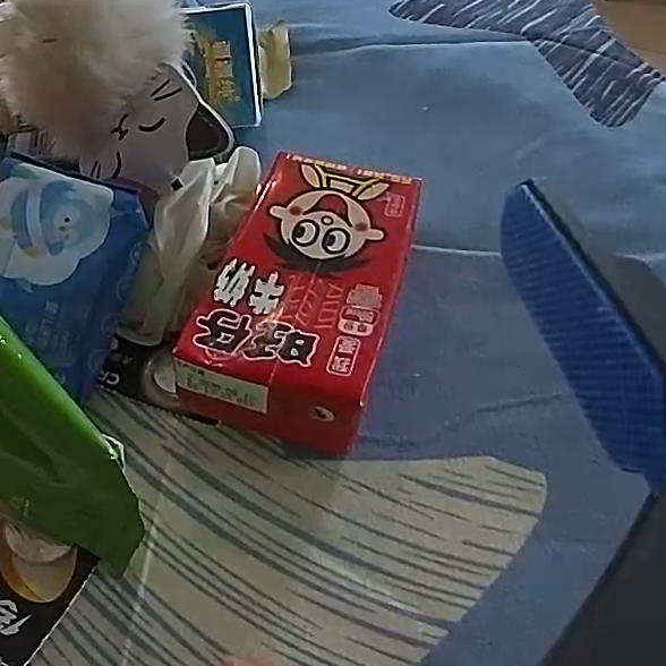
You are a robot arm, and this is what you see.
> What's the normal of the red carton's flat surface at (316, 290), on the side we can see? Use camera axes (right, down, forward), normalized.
(0.10, -0.58, -0.81)
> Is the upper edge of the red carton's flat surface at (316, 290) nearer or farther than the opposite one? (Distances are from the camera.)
Farther.
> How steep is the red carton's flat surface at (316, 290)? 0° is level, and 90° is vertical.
8°.
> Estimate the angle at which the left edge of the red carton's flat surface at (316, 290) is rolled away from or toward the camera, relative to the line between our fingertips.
1° away.
